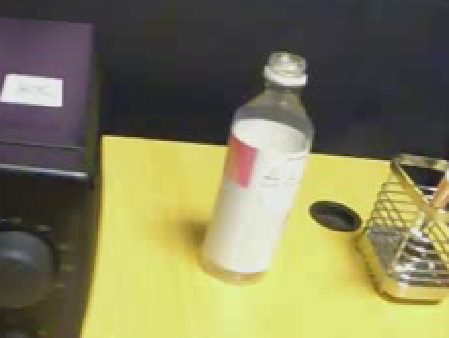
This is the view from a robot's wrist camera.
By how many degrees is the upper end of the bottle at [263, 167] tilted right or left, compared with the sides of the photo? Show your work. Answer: Ends: upper [286, 54]; lower [233, 280]
Result: 13° right
